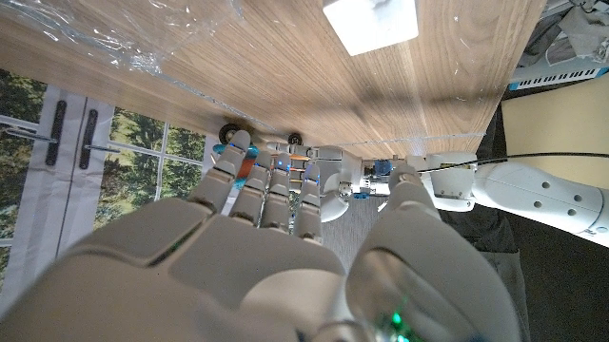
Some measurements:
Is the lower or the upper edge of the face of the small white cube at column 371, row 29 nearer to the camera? Upper.
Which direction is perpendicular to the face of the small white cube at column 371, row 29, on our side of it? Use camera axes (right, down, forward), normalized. [-0.07, 0.99, -0.15]
